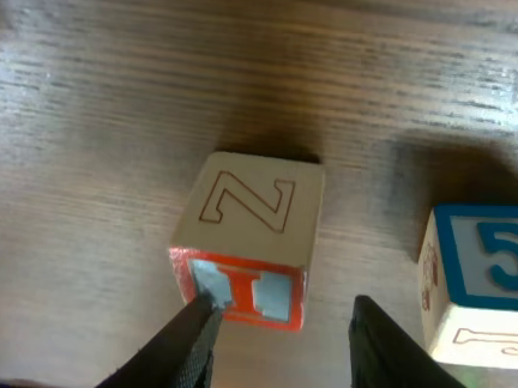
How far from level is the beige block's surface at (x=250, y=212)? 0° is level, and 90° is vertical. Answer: 90 deg
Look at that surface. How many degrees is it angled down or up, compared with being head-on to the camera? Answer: Up by 39 deg
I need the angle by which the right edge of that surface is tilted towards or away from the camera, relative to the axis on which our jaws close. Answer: Away from the camera by 3 deg
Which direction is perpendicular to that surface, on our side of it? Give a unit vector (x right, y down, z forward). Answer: [0.01, -0.67, -0.74]
